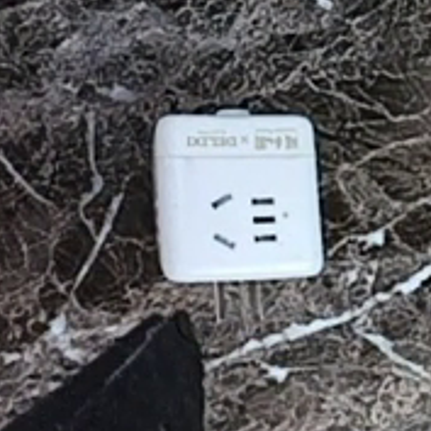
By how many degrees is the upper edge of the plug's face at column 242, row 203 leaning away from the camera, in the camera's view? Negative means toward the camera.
0
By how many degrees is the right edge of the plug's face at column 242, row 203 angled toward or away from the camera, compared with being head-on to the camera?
away from the camera by 8°
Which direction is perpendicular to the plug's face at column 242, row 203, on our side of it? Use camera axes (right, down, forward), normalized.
[0.10, 0.01, -0.99]
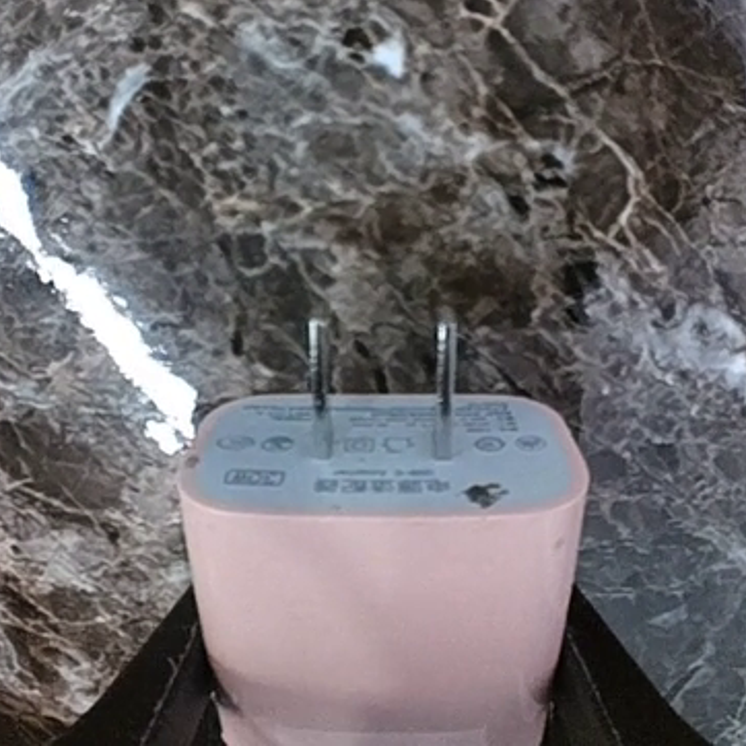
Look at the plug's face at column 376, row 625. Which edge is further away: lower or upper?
the lower edge
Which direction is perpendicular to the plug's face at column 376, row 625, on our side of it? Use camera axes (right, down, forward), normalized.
[-0.05, 0.35, -0.94]
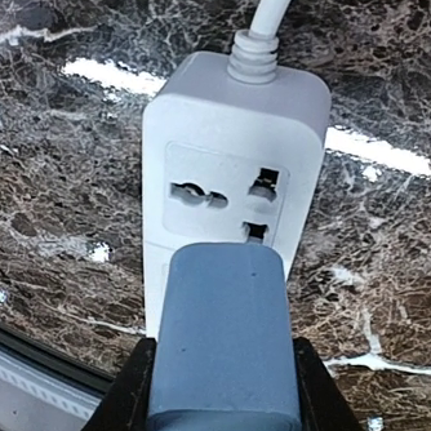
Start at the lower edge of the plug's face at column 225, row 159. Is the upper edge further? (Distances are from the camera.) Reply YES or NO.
NO
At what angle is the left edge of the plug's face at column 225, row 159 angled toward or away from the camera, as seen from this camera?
away from the camera by 17°
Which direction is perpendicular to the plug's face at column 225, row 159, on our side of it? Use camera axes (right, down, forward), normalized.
[-0.26, 0.64, -0.72]
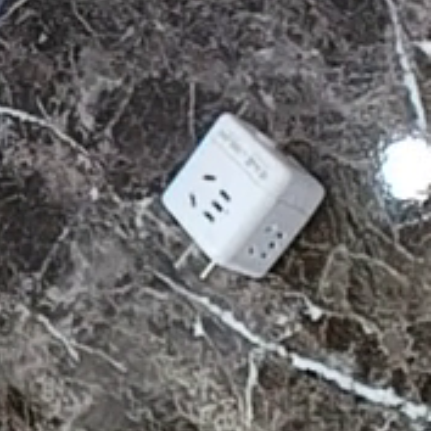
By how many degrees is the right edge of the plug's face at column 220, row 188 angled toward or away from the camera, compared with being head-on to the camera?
toward the camera by 31°
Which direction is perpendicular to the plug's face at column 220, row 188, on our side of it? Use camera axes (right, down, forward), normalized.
[-0.51, -0.19, -0.84]
